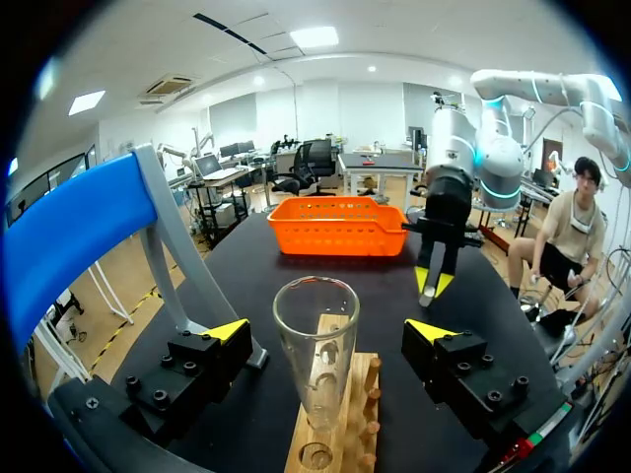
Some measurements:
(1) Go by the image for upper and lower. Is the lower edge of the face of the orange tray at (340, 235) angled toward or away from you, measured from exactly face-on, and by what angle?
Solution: away by 38 deg
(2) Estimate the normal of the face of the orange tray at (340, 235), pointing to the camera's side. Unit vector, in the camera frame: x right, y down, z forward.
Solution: [-0.16, 0.61, -0.77]
